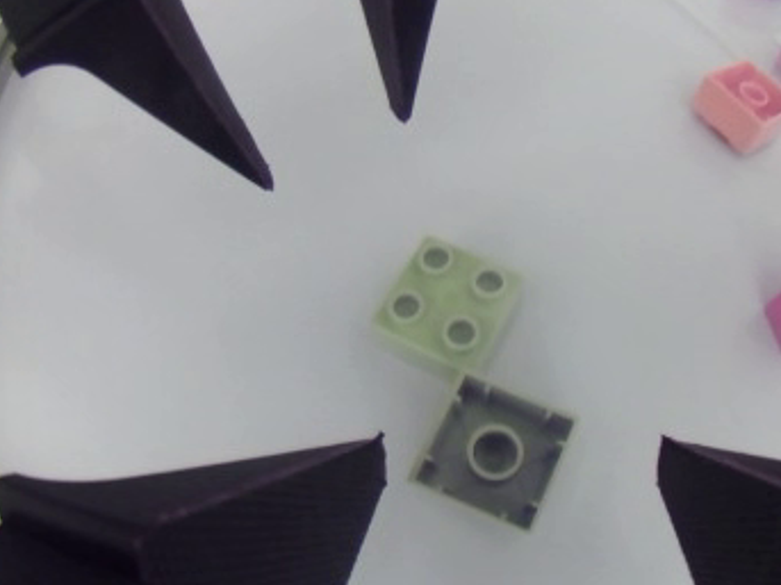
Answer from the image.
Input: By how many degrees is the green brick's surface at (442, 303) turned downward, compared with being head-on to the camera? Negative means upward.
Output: -23
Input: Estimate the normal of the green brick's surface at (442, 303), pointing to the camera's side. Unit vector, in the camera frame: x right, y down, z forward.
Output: [-0.20, -0.41, -0.89]
